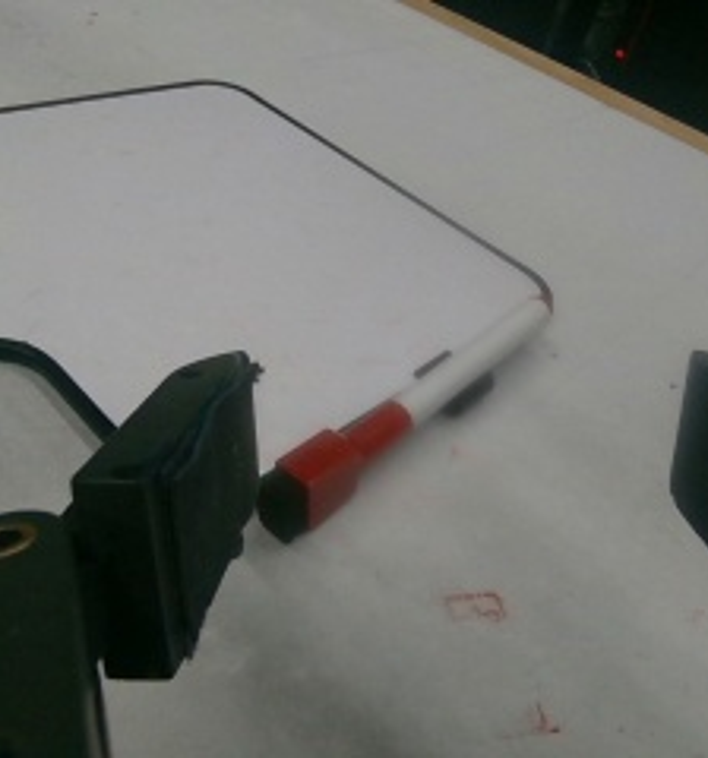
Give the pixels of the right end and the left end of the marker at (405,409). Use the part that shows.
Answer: (551,305) and (258,514)
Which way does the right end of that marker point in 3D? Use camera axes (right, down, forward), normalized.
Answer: x=0.67, y=-0.41, z=0.62
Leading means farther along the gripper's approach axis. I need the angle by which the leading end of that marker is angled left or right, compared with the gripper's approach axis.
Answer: 39° right.
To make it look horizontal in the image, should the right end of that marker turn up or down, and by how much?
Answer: Turn it 36° down.
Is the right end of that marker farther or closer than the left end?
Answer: Farther.
